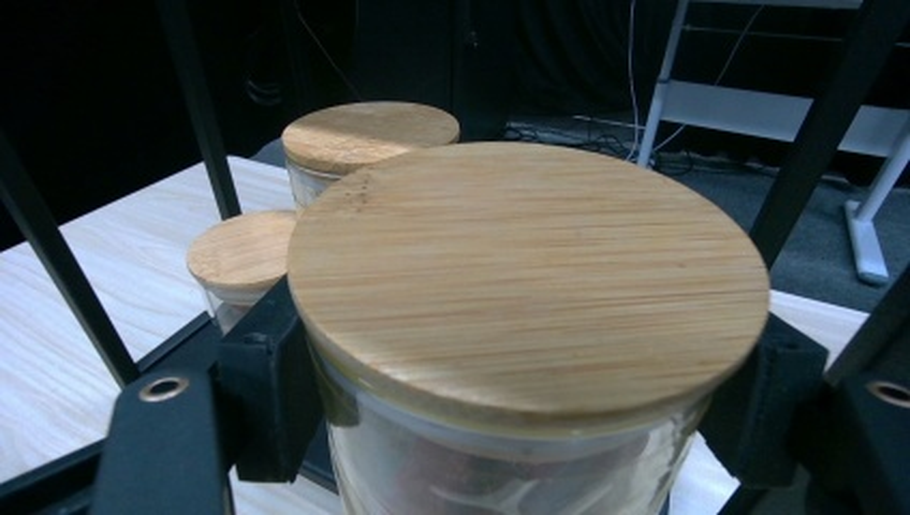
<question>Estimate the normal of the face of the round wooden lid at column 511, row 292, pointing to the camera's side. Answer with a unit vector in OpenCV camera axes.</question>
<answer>x=0.03, y=-0.79, z=-0.62</answer>
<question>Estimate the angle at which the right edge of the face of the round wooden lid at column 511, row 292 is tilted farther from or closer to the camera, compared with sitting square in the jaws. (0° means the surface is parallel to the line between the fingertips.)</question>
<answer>1° farther</answer>
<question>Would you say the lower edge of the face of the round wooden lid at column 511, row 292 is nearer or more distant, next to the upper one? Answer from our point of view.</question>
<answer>nearer</answer>
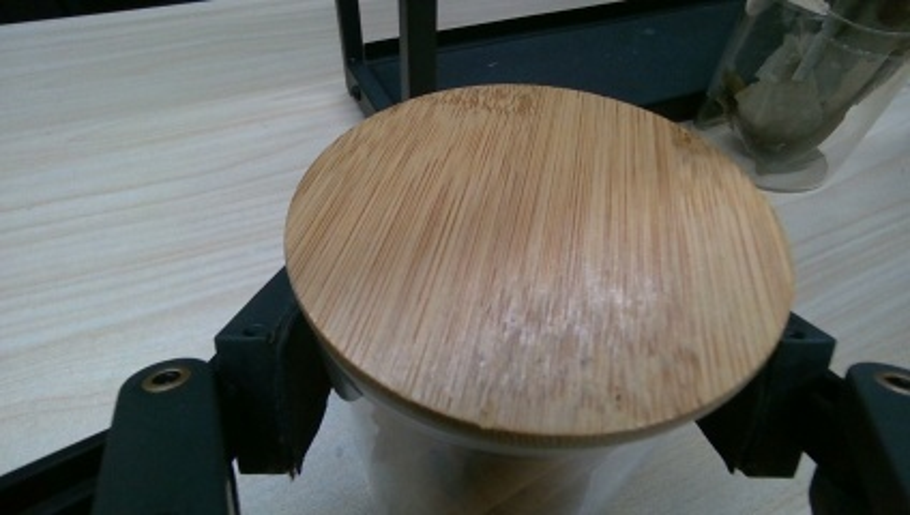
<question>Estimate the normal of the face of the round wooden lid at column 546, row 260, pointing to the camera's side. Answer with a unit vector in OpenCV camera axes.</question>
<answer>x=0.00, y=-0.66, z=-0.75</answer>
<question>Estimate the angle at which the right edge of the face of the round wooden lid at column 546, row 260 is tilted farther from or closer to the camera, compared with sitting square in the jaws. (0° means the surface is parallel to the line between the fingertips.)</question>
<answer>0°</answer>
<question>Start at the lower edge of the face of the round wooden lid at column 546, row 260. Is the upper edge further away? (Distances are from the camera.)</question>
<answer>yes</answer>
